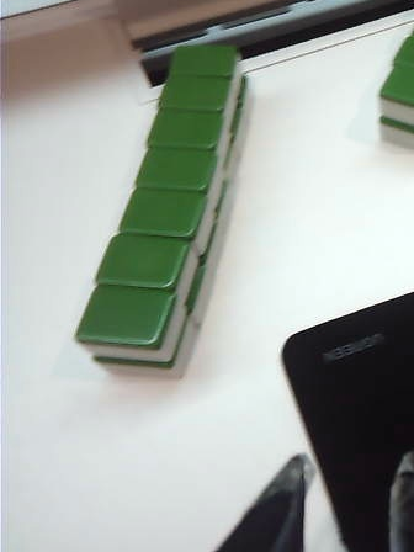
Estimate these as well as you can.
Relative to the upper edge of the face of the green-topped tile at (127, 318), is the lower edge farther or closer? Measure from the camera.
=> closer
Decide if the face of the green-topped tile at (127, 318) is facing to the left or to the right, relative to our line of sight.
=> left
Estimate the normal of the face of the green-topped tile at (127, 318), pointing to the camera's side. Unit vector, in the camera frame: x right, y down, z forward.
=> [-0.26, -0.50, -0.83]
